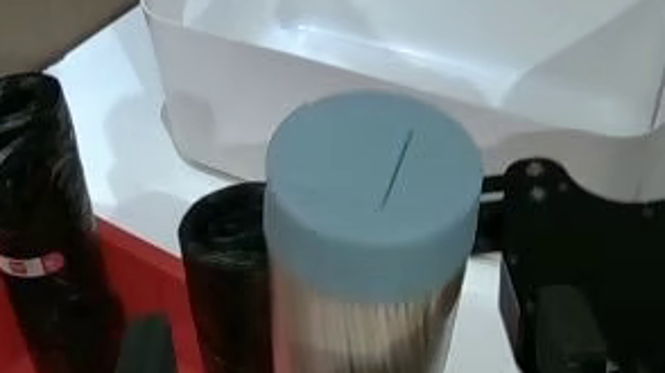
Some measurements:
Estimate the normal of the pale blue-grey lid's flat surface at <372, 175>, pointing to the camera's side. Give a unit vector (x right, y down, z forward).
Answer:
x=0.00, y=-0.67, z=-0.74
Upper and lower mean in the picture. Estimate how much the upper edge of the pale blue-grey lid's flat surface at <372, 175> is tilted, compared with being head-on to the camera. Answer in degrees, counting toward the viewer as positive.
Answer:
-43
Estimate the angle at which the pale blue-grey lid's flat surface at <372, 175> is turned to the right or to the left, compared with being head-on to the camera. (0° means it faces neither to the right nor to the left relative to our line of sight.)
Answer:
2° to the right
